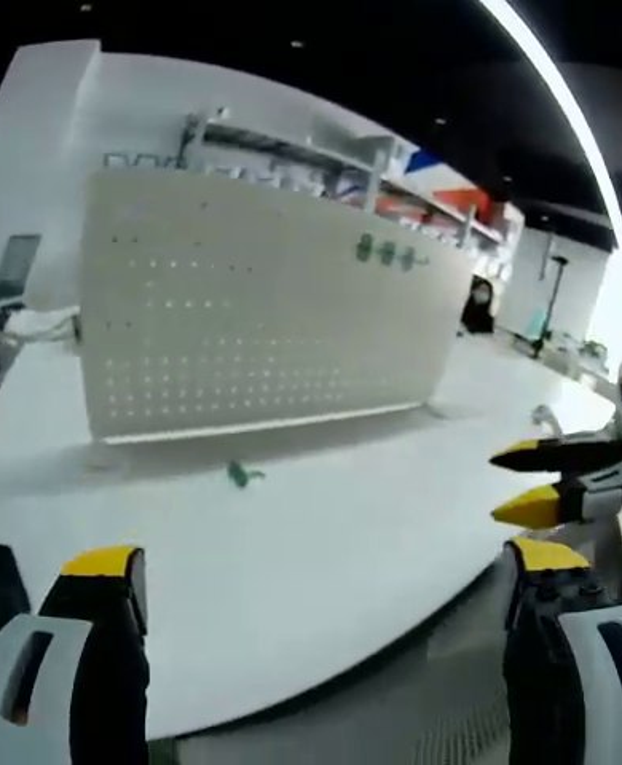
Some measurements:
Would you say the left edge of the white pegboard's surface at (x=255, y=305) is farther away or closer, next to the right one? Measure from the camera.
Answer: closer
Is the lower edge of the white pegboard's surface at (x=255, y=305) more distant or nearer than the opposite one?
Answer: more distant
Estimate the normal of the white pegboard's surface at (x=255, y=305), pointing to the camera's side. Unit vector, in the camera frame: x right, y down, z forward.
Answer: [0.50, 0.44, -0.74]
